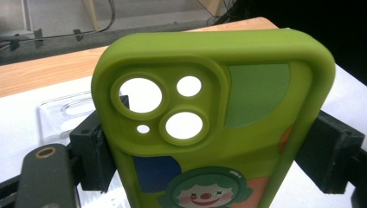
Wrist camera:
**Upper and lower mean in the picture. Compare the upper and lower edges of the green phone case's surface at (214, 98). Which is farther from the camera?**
the lower edge

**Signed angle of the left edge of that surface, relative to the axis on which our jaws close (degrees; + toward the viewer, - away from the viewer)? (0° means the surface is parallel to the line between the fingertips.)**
4

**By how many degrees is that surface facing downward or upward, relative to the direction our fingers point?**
downward by 14°

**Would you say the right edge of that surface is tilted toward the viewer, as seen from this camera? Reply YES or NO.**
NO

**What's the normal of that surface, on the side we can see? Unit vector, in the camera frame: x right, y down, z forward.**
[0.07, 0.52, -0.85]

